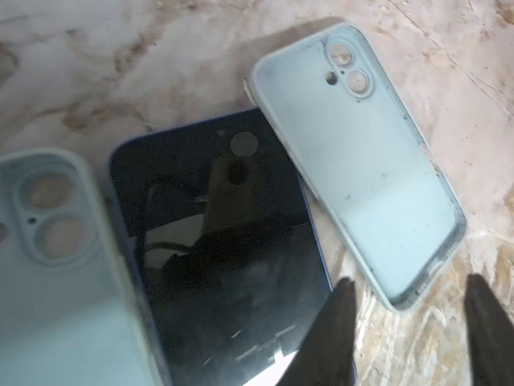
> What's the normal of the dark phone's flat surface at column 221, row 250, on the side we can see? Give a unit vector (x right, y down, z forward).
[0.10, 0.04, -0.99]
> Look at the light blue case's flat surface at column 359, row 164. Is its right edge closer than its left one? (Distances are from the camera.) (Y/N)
N
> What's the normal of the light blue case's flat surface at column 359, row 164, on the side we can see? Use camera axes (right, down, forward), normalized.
[0.12, -0.01, -0.99]
